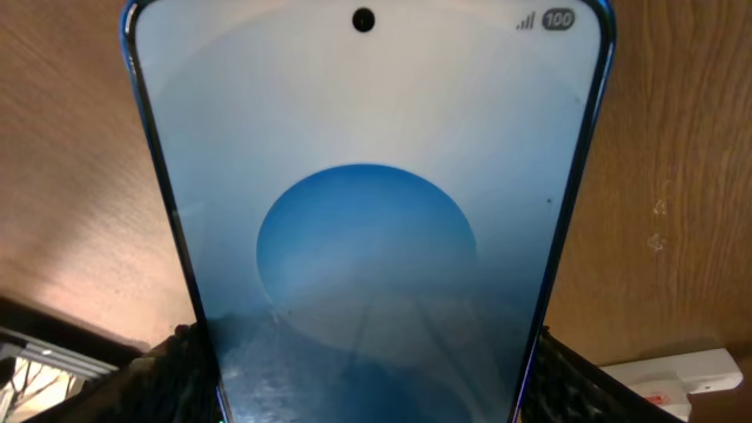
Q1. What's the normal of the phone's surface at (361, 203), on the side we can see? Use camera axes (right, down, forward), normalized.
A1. (-0.02, 0.44, -0.90)

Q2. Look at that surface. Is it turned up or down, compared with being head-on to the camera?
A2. down

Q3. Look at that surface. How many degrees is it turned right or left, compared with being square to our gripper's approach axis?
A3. 1 degree left

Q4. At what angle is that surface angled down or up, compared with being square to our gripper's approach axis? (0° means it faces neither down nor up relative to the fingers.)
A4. 0 degrees

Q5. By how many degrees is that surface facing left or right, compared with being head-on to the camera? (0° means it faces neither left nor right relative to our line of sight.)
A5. 4 degrees left

